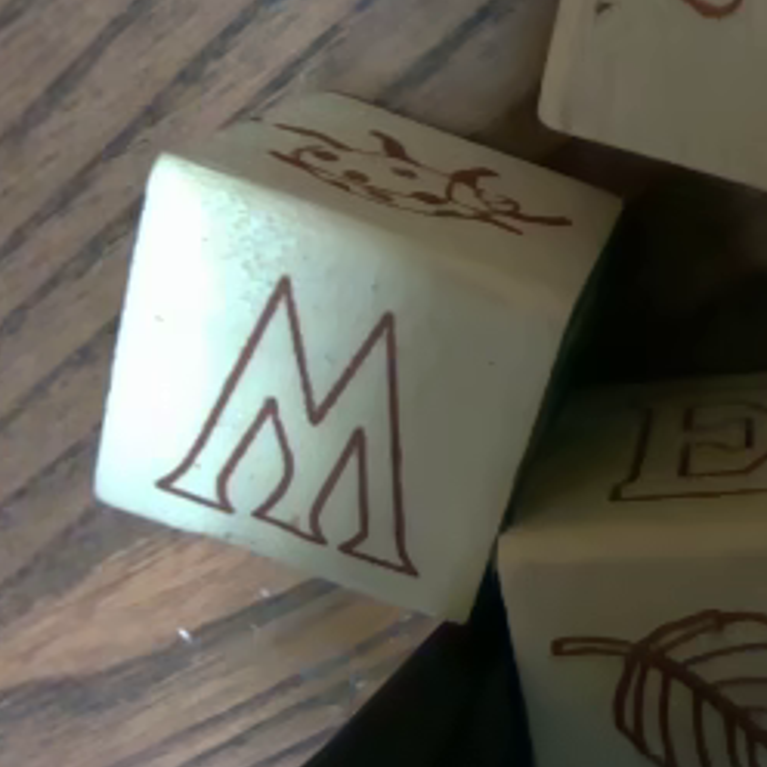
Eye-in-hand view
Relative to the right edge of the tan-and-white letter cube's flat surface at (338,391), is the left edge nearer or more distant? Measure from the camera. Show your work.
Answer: Normal (right, down, forward): [-0.36, 0.39, -0.85]
Result: More distant.
